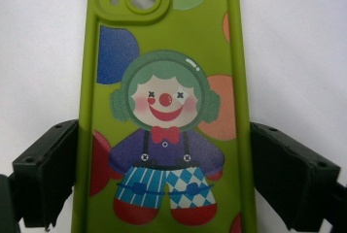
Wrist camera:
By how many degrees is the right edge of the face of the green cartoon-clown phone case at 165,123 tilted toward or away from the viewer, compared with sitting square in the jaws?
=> Toward by 2°
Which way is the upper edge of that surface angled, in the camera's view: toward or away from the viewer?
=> Away
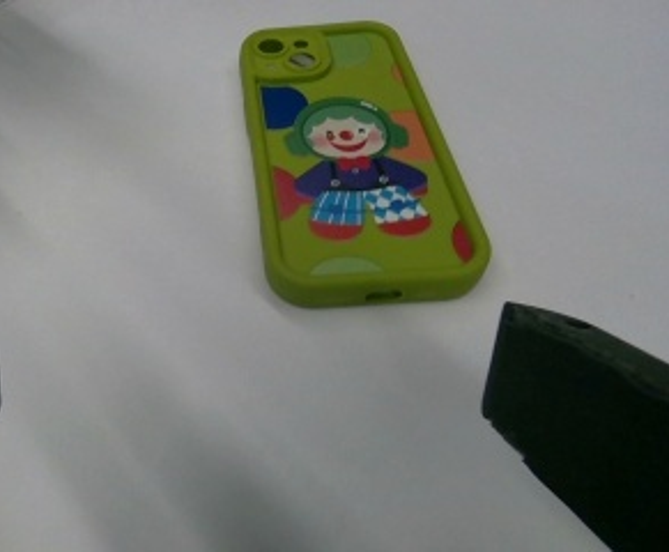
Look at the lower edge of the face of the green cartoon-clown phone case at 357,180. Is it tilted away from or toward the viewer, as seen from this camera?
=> Toward
